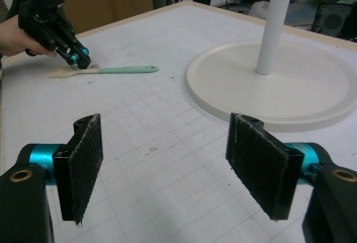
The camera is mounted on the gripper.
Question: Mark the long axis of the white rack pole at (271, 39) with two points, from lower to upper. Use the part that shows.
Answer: (262, 74) and (280, 0)

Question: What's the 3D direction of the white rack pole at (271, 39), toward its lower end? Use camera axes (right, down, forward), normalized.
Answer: x=0.03, y=0.75, z=0.66

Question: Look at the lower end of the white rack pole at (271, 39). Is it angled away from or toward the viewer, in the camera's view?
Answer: away

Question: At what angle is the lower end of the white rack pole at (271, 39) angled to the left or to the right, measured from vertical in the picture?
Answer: left by 13 degrees

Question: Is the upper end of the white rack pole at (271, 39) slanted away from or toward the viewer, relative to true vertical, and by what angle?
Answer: away by 1 degree

